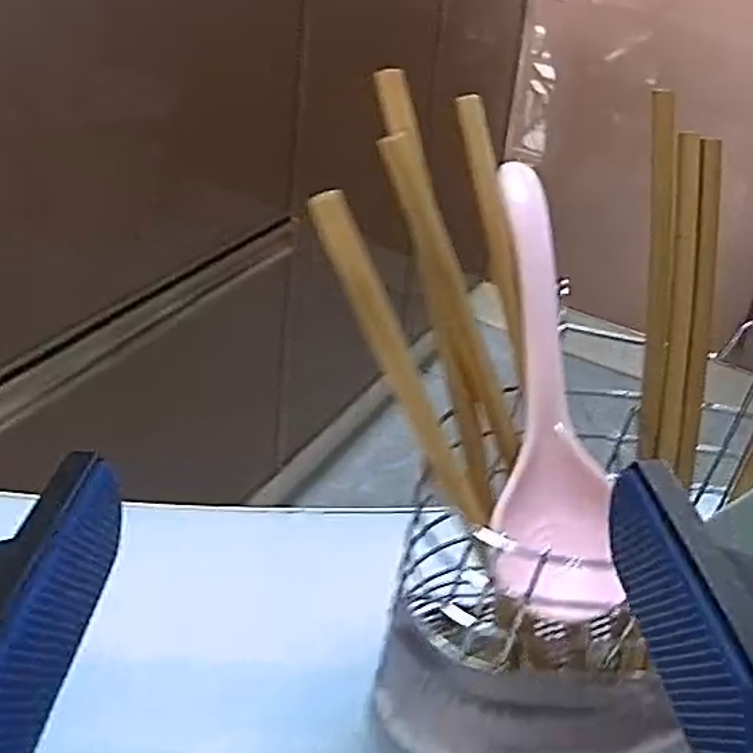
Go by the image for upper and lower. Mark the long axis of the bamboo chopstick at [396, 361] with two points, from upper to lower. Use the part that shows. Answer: [320, 193] and [473, 529]
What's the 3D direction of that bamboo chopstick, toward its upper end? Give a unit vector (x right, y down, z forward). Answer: (-0.39, -0.84, -0.38)
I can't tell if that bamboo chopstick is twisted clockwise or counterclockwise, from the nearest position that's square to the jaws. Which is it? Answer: counterclockwise
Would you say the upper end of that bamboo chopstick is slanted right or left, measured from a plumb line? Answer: left
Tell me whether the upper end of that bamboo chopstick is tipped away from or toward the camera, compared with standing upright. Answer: away
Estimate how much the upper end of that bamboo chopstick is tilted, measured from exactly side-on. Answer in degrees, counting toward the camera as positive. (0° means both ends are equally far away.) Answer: 23
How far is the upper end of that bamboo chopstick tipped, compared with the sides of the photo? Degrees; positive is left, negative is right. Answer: 24
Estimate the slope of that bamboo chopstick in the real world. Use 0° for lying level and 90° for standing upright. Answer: 58°
